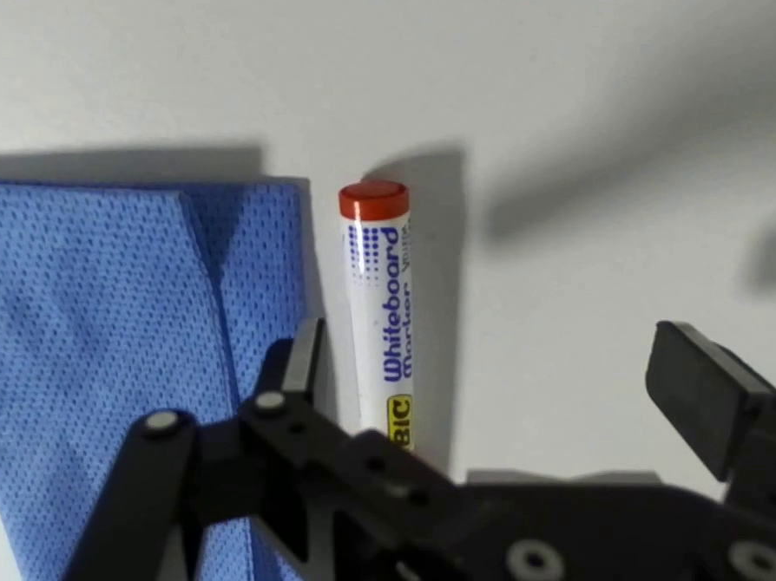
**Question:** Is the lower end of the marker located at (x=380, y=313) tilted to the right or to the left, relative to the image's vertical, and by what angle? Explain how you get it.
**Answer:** Ends: lower (x=389, y=451); upper (x=373, y=179)
Result: 3 degrees to the right

